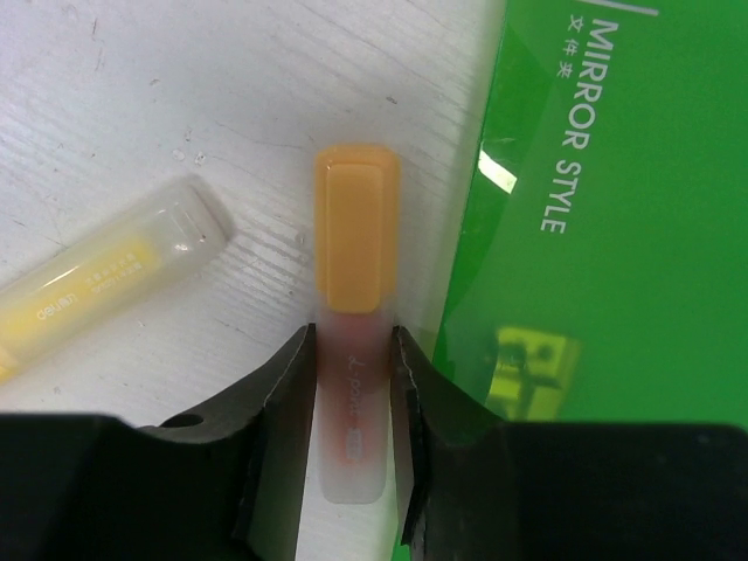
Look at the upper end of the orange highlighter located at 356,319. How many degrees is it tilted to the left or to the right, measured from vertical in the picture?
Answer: right by 1°
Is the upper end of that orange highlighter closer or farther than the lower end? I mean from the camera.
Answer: closer
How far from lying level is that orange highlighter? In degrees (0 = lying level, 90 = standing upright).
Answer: 2°
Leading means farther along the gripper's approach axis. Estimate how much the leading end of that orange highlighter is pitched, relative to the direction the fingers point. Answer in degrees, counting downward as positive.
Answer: -61
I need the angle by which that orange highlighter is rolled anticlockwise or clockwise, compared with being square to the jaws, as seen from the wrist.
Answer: clockwise by 1°
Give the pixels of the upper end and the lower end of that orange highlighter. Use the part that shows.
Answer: 358,145 and 354,503
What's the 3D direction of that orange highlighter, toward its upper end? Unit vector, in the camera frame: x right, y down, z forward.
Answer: (0.02, -0.94, -0.35)
